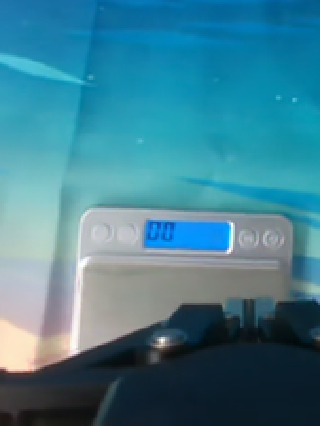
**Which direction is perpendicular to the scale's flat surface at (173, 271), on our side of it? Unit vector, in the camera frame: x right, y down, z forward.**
(0.00, 0.03, -1.00)

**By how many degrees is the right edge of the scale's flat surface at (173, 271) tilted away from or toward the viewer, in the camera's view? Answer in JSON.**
{"direction": "away", "degrees": 1}

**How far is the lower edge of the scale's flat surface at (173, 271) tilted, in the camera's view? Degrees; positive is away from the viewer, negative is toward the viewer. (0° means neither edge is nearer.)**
5

